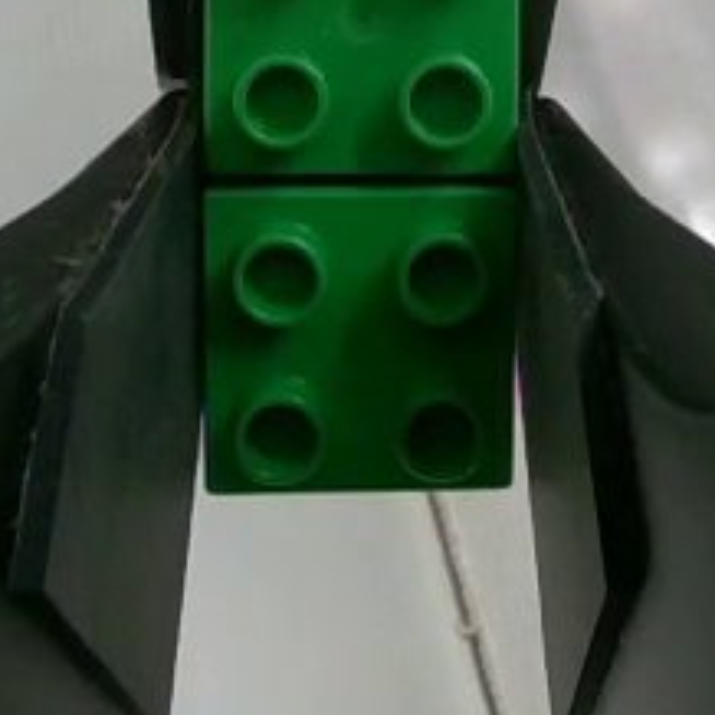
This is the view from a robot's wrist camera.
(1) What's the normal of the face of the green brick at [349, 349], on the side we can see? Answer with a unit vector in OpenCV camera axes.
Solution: x=0.00, y=0.35, z=-0.94
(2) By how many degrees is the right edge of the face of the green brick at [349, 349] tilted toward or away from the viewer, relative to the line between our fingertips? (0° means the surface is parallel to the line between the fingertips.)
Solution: away by 3 deg
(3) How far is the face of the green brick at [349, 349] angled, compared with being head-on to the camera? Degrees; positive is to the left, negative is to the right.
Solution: 0
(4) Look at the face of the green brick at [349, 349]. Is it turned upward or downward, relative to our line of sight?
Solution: down
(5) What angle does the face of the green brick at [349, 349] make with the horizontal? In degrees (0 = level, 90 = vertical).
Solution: 56 deg
